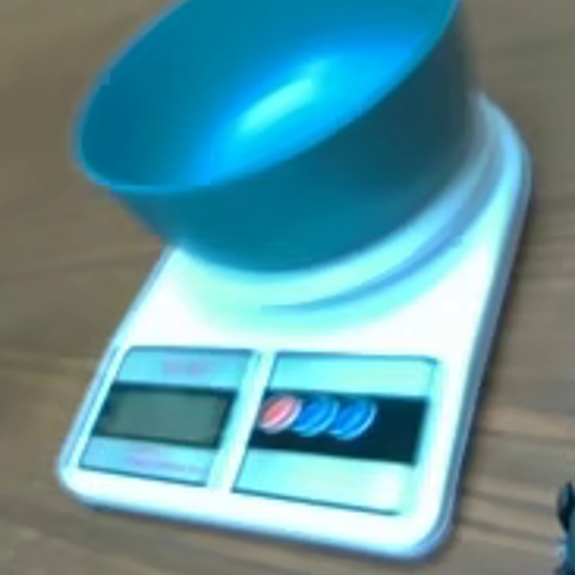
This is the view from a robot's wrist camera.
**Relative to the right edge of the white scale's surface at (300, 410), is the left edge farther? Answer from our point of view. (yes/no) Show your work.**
Normal (right, down, forward): (-0.44, -0.59, -0.68)
Result: yes

